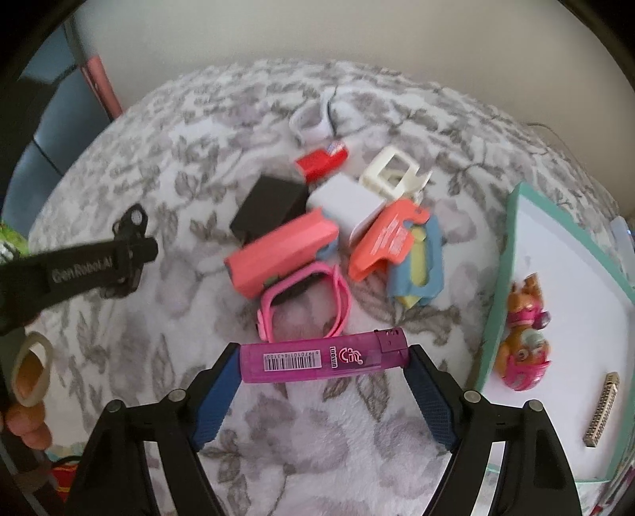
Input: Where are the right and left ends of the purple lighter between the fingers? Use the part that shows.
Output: 407,345 and 240,366
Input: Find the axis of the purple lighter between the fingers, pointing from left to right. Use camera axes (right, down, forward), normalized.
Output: [0.99, -0.11, 0.03]
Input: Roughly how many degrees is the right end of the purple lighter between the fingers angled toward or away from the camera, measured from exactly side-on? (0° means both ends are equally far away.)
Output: 1 degree away
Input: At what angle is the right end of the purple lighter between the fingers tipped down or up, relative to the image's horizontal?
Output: 7 degrees up
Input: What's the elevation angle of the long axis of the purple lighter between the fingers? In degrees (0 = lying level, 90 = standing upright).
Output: 3 degrees
